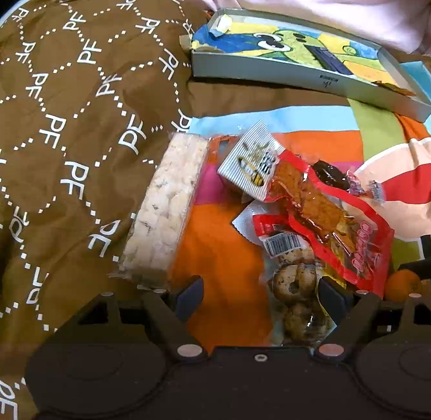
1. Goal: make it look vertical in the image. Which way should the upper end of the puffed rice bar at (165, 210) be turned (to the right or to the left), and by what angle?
Turn it 19° to the left.
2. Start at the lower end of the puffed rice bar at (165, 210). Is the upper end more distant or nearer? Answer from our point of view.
More distant.
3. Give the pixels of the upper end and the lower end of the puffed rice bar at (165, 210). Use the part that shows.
(195, 134) and (142, 288)
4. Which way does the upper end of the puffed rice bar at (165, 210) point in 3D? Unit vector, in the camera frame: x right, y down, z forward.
x=0.20, y=-0.84, z=0.51
